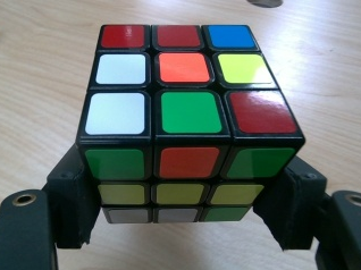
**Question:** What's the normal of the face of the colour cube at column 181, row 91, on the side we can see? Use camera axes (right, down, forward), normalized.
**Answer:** [0.09, -0.56, -0.83]

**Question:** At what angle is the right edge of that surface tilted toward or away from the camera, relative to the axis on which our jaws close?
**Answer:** 1 degree toward

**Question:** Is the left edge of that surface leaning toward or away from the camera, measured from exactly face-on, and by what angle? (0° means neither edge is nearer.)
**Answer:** 7 degrees toward

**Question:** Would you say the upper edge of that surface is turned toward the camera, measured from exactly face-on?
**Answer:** no

